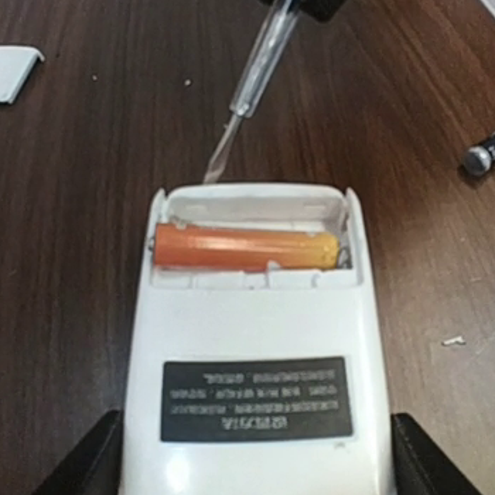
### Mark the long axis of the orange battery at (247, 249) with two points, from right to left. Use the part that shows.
(340, 252) and (154, 246)

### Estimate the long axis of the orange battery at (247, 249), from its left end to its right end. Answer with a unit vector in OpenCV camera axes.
[0.99, 0.03, 0.13]

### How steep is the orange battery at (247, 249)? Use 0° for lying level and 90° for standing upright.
11°

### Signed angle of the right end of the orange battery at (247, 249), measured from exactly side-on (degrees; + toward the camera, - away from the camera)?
-8

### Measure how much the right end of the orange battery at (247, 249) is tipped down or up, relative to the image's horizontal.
2° down

